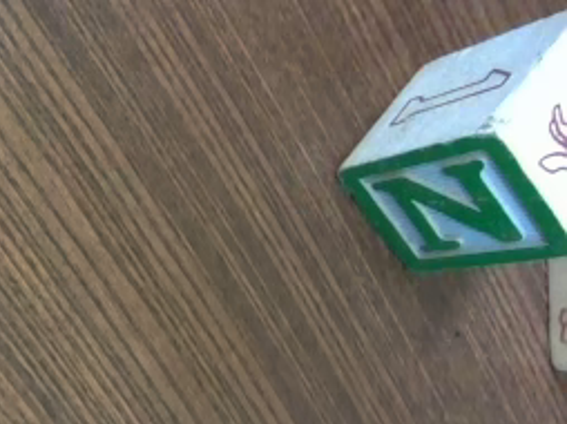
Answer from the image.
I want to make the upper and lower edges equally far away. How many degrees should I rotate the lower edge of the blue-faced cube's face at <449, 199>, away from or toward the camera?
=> Turn it toward the camera by 43°.
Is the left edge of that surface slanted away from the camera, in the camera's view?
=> Yes.
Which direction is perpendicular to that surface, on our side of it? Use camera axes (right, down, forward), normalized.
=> [-0.44, 0.65, -0.62]
